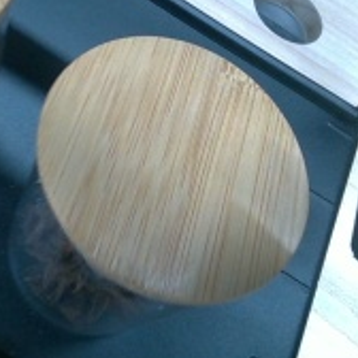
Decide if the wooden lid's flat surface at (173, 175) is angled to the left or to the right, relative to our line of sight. to the right
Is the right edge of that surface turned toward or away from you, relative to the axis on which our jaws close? away from me
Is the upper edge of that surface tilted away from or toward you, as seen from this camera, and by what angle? 23 degrees away from me
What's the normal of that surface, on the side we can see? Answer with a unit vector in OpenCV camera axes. [0.42, -0.34, -0.84]
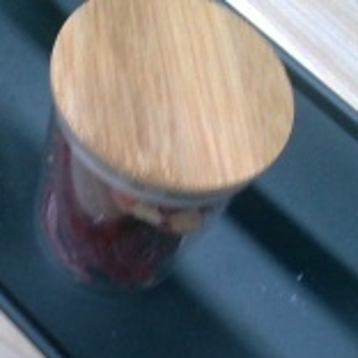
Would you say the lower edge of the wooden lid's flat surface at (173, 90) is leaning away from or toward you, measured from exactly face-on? toward me
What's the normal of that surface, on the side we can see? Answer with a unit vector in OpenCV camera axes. [0.33, -0.51, -0.80]
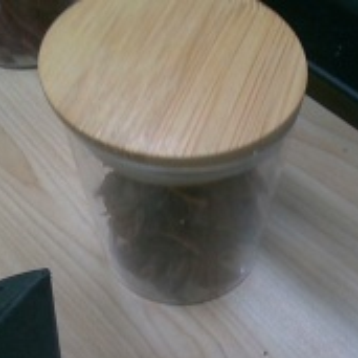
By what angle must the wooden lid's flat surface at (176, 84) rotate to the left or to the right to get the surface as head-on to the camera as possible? 0 degrees
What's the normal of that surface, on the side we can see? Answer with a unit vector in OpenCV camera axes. [-0.01, -0.61, -0.79]
